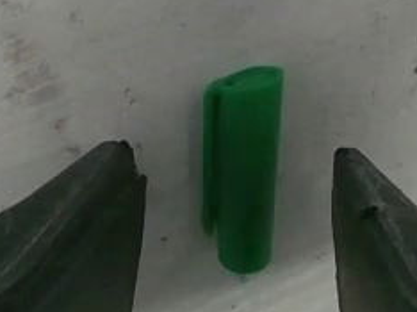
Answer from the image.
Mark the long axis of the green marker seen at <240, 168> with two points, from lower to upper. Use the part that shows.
<237, 273> and <243, 65>
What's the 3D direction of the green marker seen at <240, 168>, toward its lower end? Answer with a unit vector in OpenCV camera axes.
[-0.01, 0.88, 0.48]
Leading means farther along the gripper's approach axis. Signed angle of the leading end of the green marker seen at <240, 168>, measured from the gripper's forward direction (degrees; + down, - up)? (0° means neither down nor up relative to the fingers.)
-62
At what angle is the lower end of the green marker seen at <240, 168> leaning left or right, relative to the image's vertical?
2 degrees left
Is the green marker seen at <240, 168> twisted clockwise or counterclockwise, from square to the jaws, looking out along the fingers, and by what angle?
2 degrees clockwise
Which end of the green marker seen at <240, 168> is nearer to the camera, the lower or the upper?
upper
